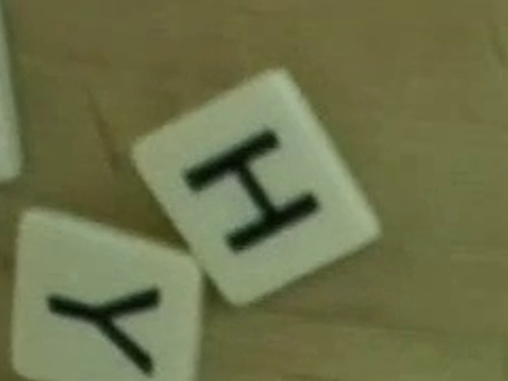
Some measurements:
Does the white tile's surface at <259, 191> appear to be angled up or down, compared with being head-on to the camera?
down
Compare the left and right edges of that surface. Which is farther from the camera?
the left edge
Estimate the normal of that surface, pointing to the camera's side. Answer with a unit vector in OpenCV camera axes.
(-0.28, 0.16, -0.95)
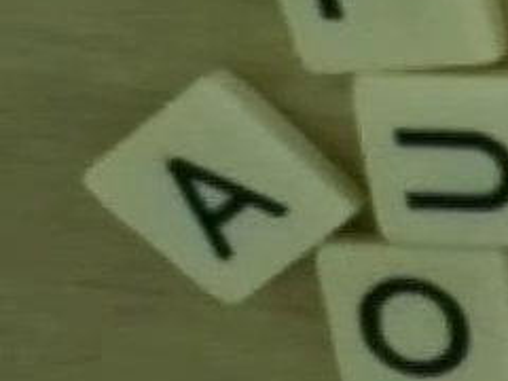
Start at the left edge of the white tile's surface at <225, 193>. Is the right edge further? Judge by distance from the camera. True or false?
false
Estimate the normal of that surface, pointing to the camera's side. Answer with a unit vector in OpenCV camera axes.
(-0.49, 0.40, -0.78)
